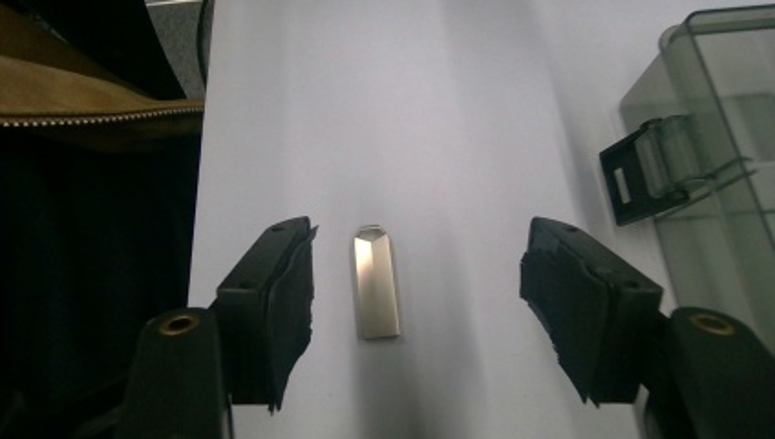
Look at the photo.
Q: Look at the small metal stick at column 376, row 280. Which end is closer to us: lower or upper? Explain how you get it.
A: Ends: upper column 372, row 225; lower column 379, row 337
Axis, lower to upper (right, down, forward): (-0.07, -0.93, 0.36)
Result: lower
